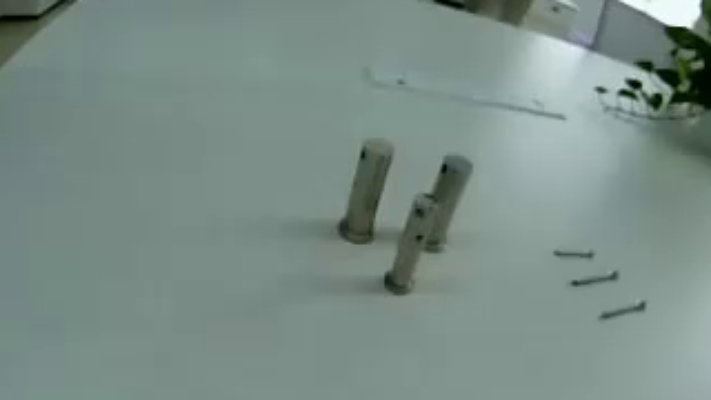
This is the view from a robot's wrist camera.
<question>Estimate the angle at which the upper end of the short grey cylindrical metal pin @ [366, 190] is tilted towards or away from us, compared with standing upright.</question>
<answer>Away by 7 deg</answer>
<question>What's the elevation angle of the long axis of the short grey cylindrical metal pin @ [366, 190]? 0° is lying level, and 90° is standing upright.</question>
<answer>83 deg</answer>
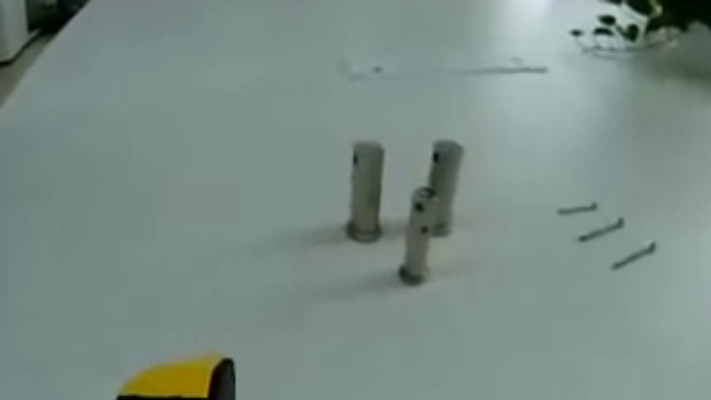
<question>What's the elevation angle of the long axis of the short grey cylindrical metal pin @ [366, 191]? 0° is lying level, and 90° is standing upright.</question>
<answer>88 deg</answer>
